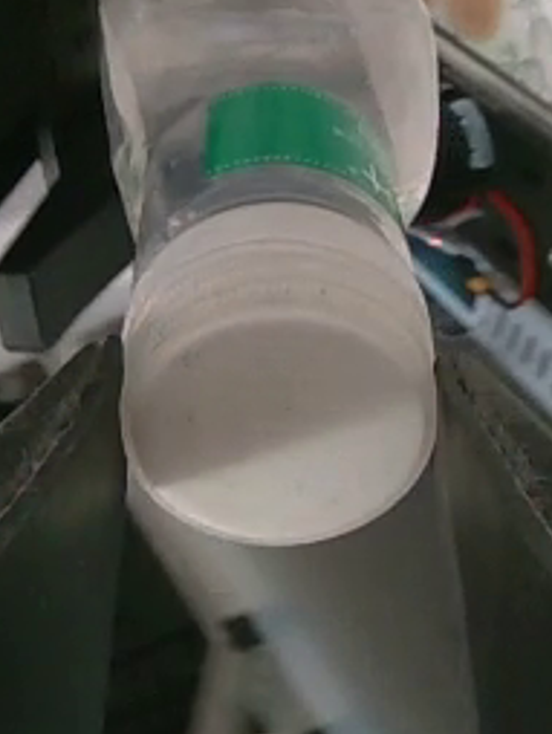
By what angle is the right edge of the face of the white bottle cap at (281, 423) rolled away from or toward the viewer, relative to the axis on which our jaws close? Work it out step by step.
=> Normal (right, down, forward): [0.01, 0.58, -0.81]
Line between the fingertips: [1.00, 0.01, -0.02]
Result: Away from the viewer by 2°.
